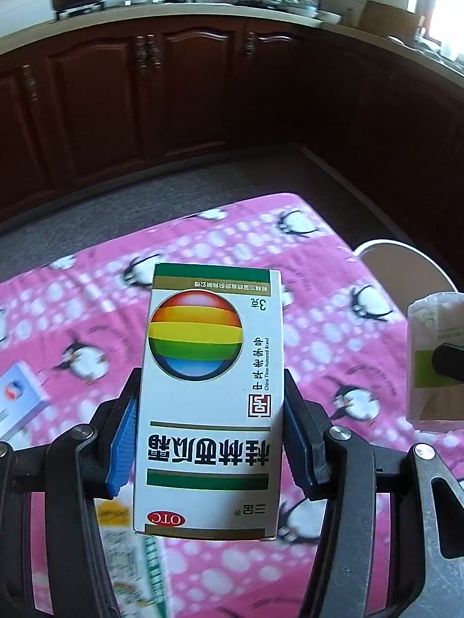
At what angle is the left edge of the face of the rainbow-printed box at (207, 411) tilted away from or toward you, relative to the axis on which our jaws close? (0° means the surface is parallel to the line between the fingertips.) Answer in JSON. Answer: {"direction": "toward", "degrees": 2}
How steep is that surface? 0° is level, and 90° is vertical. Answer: 10°
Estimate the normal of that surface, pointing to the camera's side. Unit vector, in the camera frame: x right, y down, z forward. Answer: (0.12, -0.37, -0.92)
